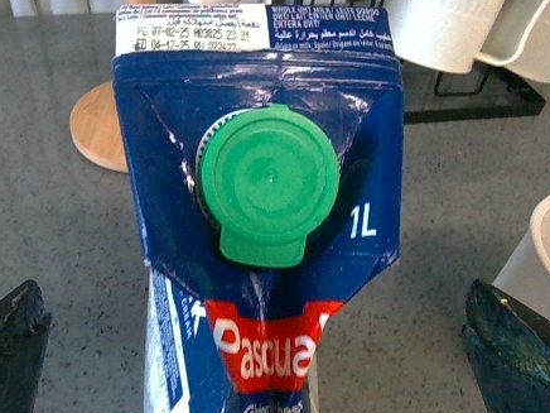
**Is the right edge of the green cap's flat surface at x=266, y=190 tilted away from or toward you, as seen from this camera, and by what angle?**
Away from me by 8 degrees

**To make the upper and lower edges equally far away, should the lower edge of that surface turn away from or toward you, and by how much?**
Turn it toward me by 6 degrees

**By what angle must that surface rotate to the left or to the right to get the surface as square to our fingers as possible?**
0 degrees

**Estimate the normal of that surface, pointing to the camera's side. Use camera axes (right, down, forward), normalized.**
x=0.15, y=0.14, z=-0.98

